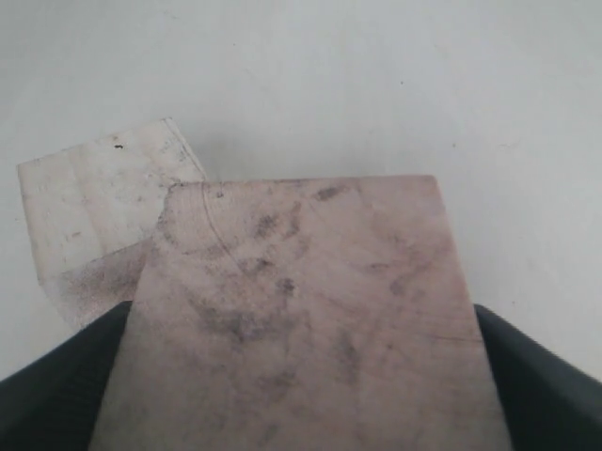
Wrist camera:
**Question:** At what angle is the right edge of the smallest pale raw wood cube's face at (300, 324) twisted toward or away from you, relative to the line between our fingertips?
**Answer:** toward by 5°

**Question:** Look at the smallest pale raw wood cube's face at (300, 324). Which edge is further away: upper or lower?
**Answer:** upper

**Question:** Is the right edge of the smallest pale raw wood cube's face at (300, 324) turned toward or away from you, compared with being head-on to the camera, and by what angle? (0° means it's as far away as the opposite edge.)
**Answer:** toward by 4°

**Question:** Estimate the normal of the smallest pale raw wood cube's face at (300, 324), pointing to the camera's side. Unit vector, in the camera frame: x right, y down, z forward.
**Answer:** x=-0.06, y=-0.64, z=-0.77

